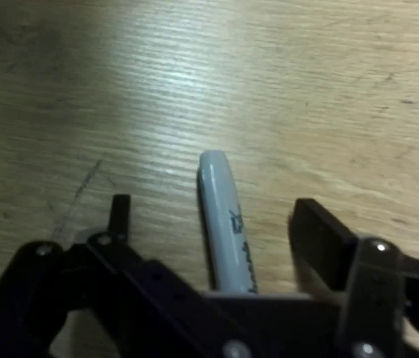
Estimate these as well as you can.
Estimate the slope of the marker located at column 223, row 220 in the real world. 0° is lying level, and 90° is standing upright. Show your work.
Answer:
Ends: upper column 209, row 150; lower column 237, row 294
Axis, lower to upper (right, down, forward): (-0.17, -0.92, 0.35)
Up: (0.14, -0.27, -0.95)
Result: 6°
